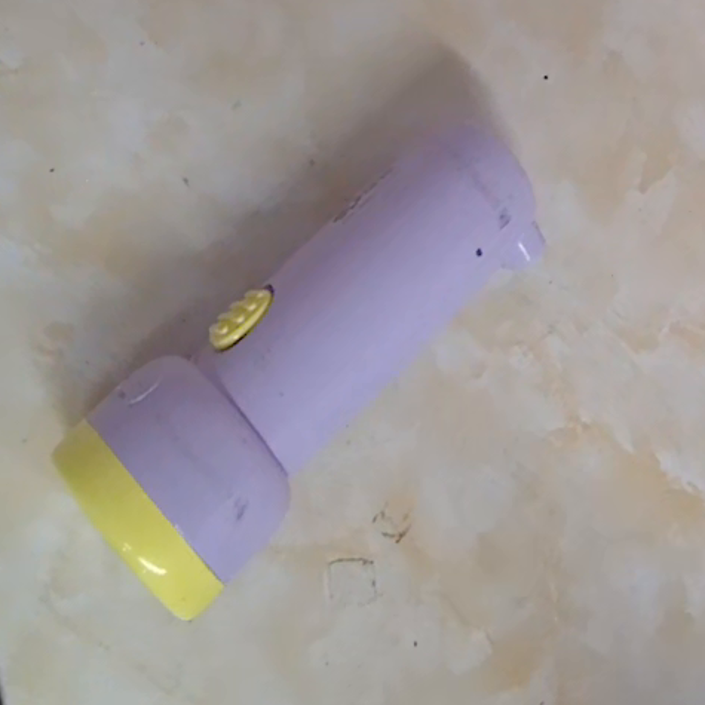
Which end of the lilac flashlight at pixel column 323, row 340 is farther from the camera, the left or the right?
the right end
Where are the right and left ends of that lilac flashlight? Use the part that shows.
column 512, row 154 and column 113, row 547
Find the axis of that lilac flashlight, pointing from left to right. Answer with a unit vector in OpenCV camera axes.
[0.71, -0.66, 0.25]
